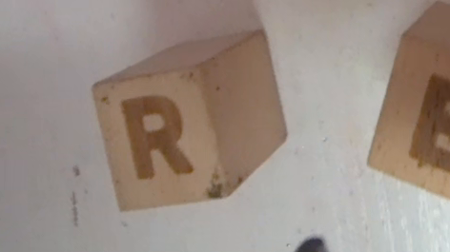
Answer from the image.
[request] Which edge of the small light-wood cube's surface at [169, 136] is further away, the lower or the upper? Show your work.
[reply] Normal (right, down, forward): [-0.51, 0.34, -0.79]
Result: lower
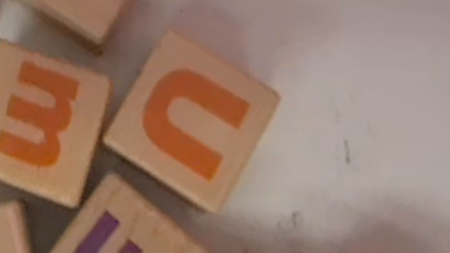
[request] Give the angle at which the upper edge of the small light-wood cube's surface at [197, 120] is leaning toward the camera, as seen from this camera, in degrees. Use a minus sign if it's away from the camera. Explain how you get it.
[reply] Normal (right, down, forward): [0.04, -0.13, -0.99]
Result: -8
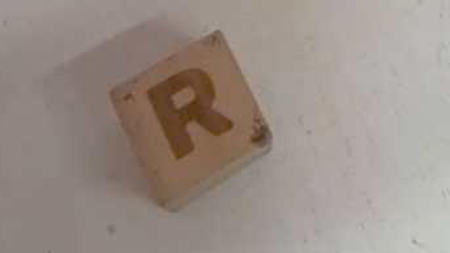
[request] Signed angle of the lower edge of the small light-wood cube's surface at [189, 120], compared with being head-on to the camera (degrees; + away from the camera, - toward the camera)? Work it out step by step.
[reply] Normal (right, down, forward): [-0.04, -0.14, -0.99]
Result: -8
